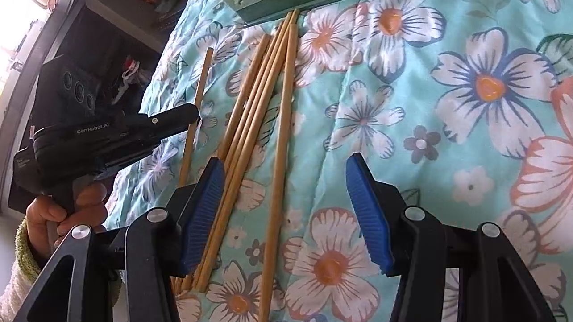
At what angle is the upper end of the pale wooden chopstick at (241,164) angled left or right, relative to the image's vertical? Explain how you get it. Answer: Ends: upper (286,36); lower (199,291)
Result: 19 degrees right.
